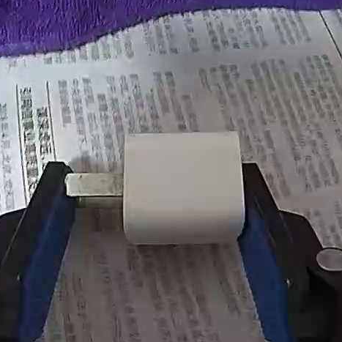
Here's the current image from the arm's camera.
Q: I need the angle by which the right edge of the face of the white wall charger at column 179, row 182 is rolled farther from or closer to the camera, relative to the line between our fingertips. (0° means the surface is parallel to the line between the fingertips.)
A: 1° farther
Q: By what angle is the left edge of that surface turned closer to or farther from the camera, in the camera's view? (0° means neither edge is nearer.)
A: 5° closer
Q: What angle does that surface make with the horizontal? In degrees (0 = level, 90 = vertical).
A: 9°
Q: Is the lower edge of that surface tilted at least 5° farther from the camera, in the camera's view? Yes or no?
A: no
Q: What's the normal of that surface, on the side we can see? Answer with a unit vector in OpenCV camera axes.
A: [0.07, -0.25, -0.97]
